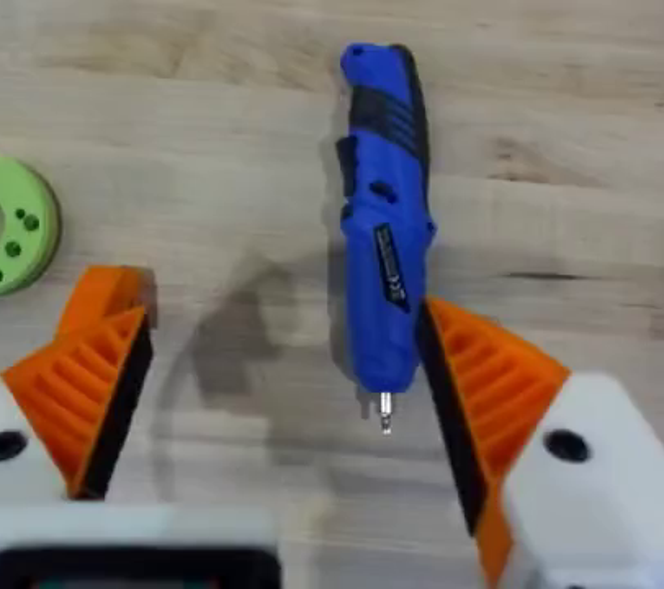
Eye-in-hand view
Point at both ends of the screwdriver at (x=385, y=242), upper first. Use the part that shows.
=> (x=390, y=42) and (x=380, y=434)
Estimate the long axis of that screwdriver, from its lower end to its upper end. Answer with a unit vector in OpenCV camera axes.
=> (0.03, -1.00, 0.06)
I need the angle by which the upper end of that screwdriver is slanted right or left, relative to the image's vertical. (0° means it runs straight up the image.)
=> right by 1 degree
